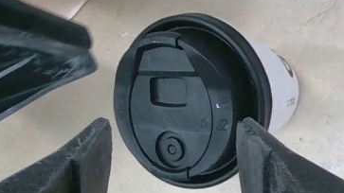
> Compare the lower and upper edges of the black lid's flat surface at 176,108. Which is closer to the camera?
upper
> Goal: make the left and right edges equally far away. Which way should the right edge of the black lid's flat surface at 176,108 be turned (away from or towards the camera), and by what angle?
turn it away from the camera by 32°
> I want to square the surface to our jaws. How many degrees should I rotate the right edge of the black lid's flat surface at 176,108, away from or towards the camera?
turn it away from the camera by 31°
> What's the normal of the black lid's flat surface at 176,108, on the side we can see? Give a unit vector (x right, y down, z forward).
(-0.52, 0.20, -0.83)
